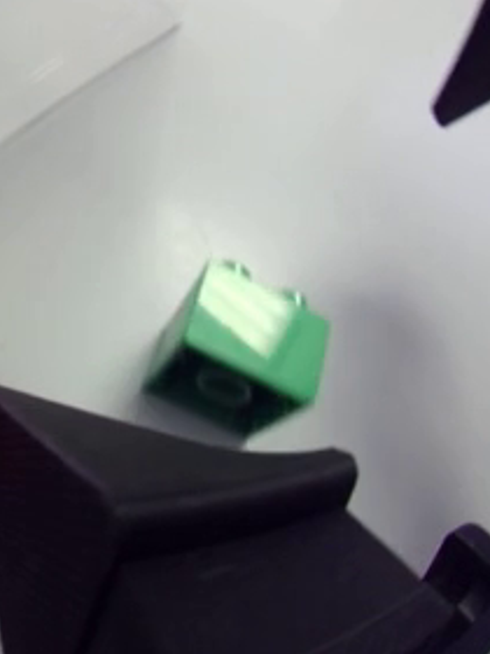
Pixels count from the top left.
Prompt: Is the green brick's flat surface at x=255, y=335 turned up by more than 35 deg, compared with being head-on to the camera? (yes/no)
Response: No

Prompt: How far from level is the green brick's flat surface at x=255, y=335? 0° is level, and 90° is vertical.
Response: 1 deg

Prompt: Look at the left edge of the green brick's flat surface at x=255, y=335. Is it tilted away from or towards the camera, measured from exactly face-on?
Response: Towards

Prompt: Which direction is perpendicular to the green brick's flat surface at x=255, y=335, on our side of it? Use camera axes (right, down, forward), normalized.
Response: (0.41, -0.40, -0.82)

